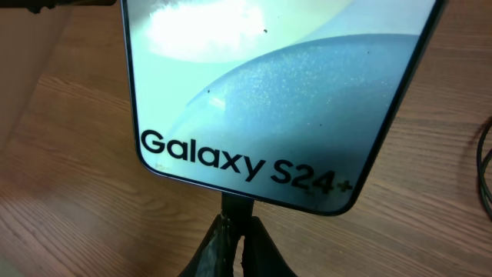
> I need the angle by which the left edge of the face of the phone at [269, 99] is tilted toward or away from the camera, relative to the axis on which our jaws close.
away by 9°
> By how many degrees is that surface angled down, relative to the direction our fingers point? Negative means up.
2
